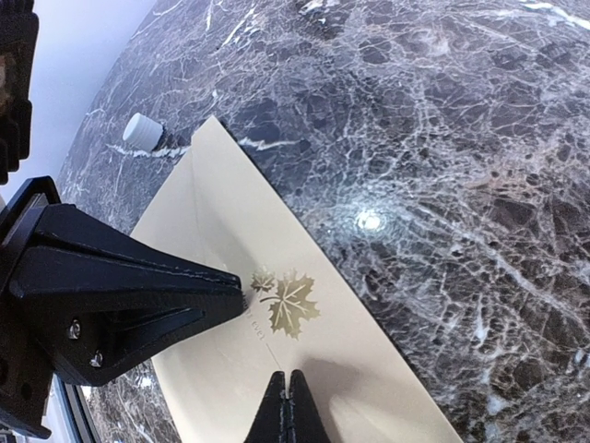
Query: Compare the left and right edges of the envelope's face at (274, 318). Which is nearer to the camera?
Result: the right edge
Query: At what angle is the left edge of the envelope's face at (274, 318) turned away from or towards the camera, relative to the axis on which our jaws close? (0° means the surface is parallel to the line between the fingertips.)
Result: away from the camera by 36 deg
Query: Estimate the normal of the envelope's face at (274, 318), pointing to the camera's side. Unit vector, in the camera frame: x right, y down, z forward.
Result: [-0.57, -0.29, -0.77]
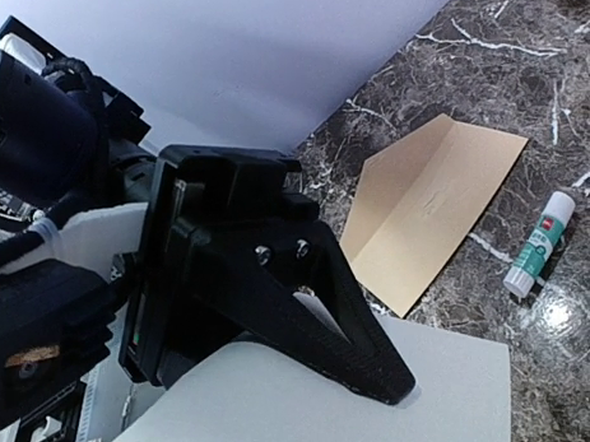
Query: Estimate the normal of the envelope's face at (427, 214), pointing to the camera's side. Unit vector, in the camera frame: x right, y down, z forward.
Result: [-0.63, -0.54, -0.55]
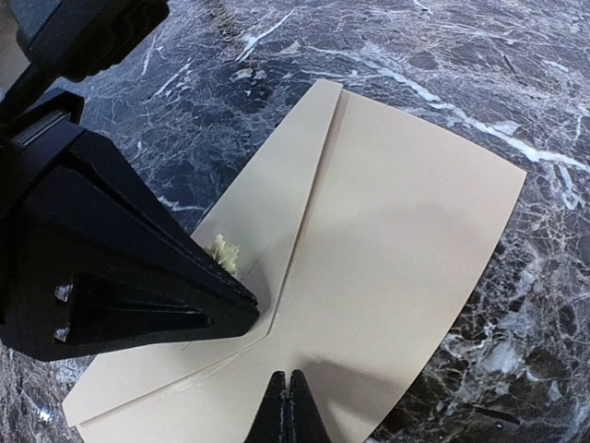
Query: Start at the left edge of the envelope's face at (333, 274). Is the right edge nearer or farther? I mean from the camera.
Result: nearer
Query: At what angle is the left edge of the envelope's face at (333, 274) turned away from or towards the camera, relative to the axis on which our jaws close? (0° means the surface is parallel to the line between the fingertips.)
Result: away from the camera by 18 deg
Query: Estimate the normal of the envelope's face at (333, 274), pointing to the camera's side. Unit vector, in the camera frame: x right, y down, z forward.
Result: [-0.29, -0.43, -0.85]
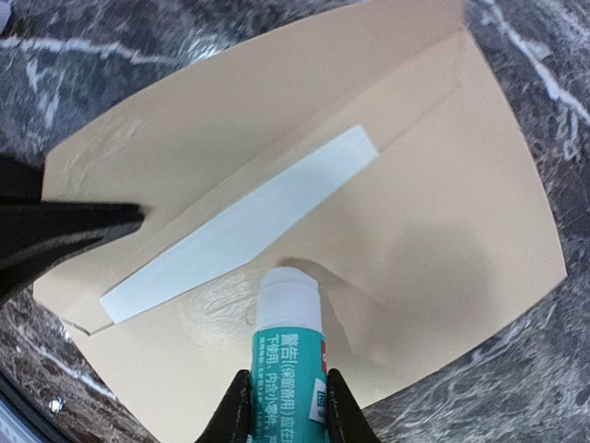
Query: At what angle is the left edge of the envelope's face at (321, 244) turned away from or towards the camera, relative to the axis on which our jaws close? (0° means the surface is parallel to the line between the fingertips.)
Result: away from the camera by 5 deg
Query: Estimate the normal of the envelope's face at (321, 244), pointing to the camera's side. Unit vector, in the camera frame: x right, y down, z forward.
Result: [-0.06, 0.18, -0.98]
